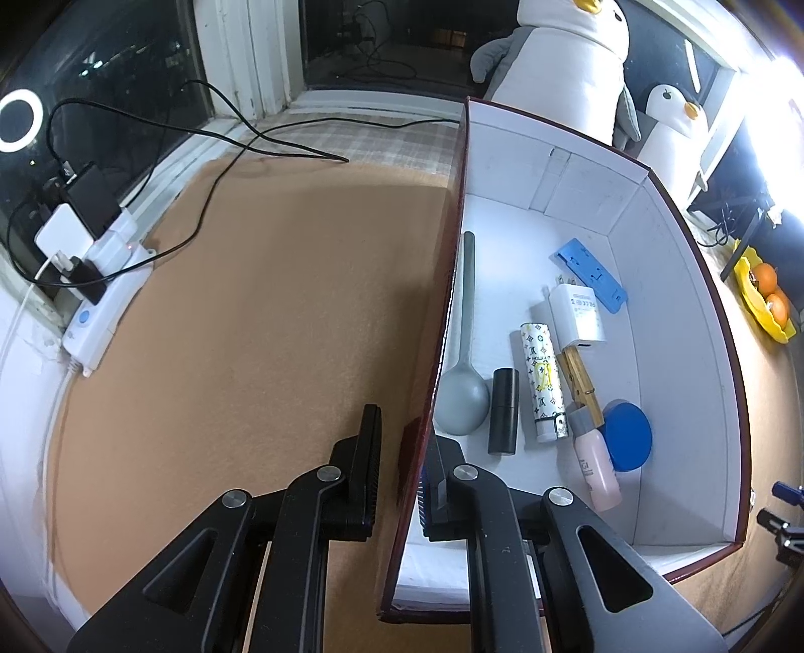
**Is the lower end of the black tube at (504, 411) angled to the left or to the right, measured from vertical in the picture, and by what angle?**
3° to the left

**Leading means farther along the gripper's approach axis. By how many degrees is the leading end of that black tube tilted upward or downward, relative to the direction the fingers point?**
49° upward

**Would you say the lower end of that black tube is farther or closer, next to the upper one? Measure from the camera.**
closer

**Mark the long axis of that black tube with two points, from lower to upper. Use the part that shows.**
(501, 455) and (505, 367)

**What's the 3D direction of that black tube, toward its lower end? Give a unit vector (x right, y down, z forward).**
[-0.14, 0.88, -0.45]

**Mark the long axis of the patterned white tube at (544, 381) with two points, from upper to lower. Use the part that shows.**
(531, 321) and (553, 441)

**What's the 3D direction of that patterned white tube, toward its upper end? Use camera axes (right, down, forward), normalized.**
[-0.03, -0.88, 0.48]

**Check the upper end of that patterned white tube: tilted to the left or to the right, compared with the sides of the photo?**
to the left

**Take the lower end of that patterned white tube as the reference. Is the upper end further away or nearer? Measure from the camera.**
further away

